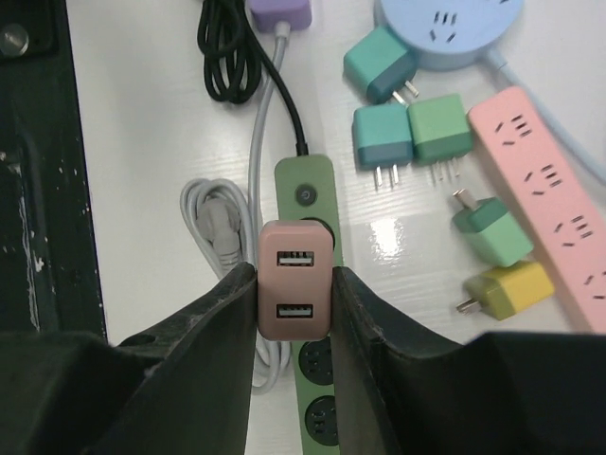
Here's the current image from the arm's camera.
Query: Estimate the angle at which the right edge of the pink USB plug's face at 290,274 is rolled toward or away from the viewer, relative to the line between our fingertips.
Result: 2 degrees away from the viewer
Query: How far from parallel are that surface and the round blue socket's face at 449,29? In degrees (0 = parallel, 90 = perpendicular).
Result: 9 degrees
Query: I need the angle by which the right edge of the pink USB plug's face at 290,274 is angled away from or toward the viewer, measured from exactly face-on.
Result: 0 degrees
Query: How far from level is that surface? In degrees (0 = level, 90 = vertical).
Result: 9 degrees
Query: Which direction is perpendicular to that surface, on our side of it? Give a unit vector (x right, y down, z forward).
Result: [0.04, 0.02, -1.00]
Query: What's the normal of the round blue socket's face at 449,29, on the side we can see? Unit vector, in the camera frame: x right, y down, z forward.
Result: [-0.11, -0.02, -0.99]
